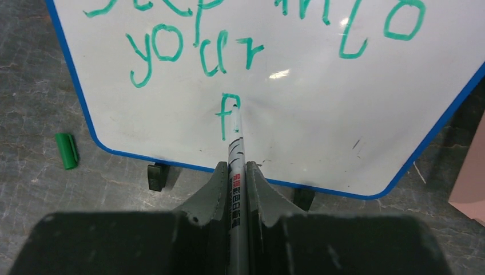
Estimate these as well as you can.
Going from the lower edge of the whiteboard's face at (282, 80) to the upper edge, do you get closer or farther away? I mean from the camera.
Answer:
closer
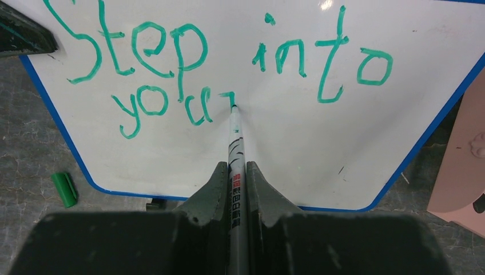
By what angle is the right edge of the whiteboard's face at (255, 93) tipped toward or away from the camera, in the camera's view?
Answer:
toward by 1°
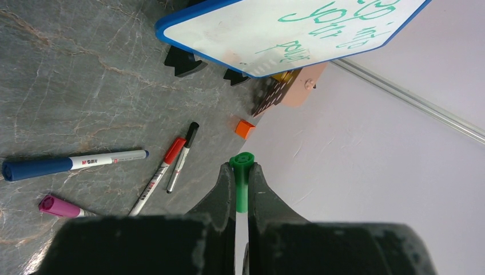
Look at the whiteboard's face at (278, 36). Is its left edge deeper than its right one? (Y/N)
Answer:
N
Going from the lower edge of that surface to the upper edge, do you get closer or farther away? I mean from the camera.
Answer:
closer
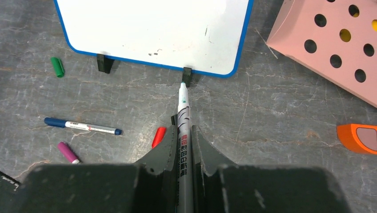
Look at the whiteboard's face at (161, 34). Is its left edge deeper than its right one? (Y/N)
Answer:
Y
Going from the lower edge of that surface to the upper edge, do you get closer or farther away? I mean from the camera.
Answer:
closer
